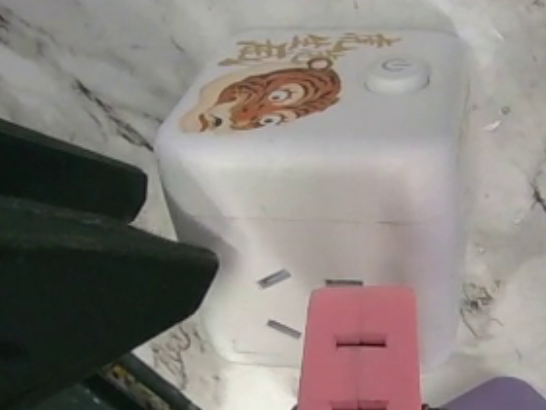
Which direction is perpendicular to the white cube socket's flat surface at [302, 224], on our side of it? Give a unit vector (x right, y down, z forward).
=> (-0.26, 0.55, -0.79)
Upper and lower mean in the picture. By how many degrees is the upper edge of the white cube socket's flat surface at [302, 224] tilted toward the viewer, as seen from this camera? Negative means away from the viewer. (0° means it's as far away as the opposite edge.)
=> 36
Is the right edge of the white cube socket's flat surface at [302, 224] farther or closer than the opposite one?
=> Closer
